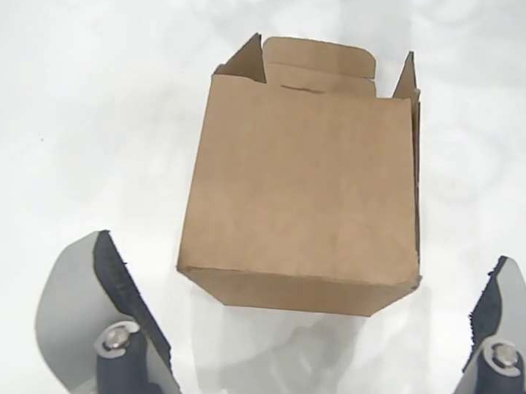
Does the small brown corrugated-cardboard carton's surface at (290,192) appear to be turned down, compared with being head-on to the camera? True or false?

false

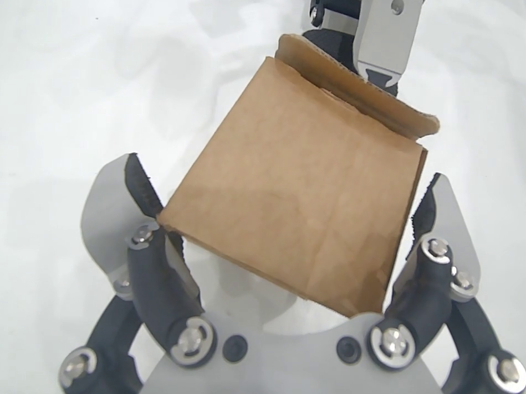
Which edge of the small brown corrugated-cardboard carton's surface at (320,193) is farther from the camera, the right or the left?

right

